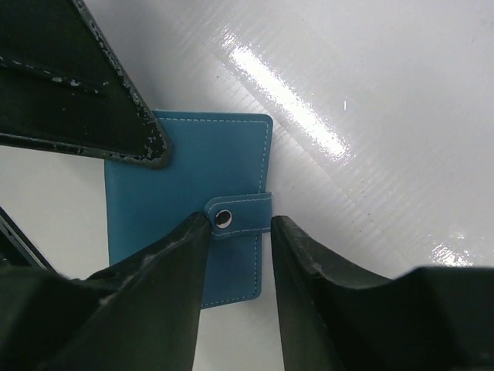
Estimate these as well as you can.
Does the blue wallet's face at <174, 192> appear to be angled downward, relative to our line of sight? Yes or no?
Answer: yes
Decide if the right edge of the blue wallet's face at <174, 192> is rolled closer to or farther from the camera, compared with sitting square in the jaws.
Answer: farther
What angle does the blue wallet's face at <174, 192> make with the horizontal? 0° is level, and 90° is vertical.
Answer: 33°
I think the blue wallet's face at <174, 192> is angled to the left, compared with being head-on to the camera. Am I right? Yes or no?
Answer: no
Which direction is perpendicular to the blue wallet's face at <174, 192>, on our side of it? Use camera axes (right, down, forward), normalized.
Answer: (0.41, 0.19, -0.89)
